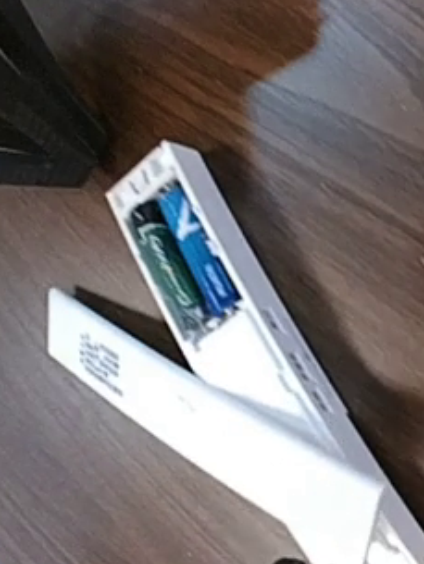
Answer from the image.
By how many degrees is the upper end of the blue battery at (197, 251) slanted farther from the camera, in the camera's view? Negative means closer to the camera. 22
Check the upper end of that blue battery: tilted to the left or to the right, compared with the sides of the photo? left
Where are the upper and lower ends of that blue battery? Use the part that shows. (166, 190) and (230, 311)
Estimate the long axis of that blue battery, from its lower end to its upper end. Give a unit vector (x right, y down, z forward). [-0.46, -0.83, 0.32]
